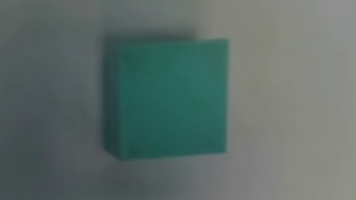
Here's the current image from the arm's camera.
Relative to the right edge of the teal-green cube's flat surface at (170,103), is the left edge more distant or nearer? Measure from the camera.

Nearer

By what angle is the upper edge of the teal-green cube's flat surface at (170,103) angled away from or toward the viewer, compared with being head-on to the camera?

1° toward

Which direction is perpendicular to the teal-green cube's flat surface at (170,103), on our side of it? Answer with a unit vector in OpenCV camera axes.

[0.23, 0.01, -0.97]

